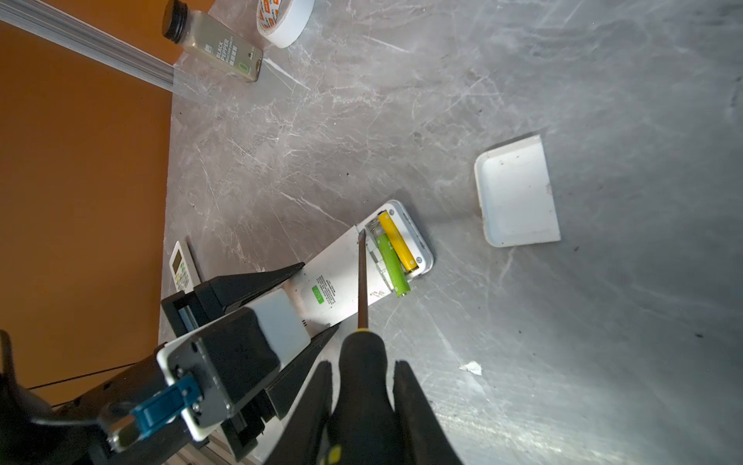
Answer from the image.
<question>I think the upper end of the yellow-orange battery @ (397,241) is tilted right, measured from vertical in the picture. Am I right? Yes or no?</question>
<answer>No.</answer>
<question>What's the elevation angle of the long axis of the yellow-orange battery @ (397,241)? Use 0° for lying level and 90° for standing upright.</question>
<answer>13°.</answer>
